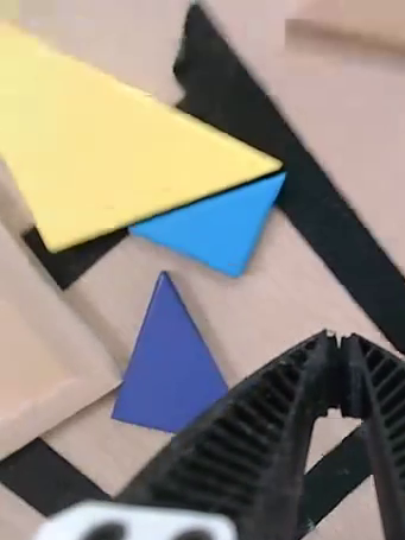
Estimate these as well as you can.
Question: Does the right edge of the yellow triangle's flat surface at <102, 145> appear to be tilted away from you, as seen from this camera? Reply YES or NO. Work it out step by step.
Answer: Normal (right, down, forward): [-0.09, 0.18, -0.98]
Result: NO

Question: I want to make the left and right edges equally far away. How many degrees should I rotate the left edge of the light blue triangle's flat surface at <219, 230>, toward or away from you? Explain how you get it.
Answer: Normal (right, down, forward): [-0.08, 0.19, -0.98]
Result: Turn it 3 deg toward me.

